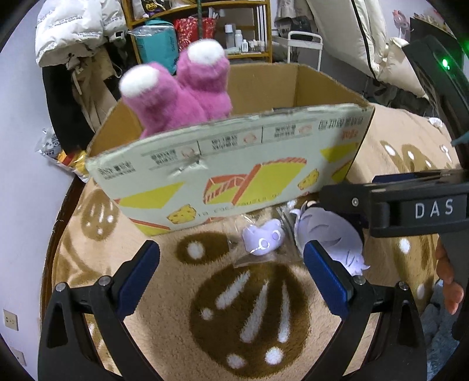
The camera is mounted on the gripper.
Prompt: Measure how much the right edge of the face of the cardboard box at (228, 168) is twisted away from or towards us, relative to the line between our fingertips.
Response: 15 degrees away

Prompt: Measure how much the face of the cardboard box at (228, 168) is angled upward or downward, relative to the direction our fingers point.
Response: 37 degrees down

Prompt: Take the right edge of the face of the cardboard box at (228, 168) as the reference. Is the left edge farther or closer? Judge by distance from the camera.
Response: closer

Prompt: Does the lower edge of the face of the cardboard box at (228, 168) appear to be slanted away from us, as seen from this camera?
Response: yes

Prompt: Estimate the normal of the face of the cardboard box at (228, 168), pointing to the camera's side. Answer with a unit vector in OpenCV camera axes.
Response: (0.27, 0.76, -0.59)

